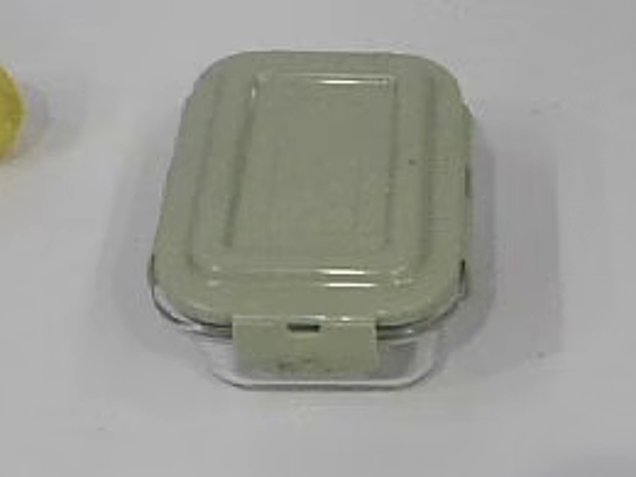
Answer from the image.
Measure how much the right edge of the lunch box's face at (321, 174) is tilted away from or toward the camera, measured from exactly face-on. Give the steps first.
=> Normal (right, down, forward): x=-0.14, y=-0.70, z=-0.70
Result: toward the camera by 11°
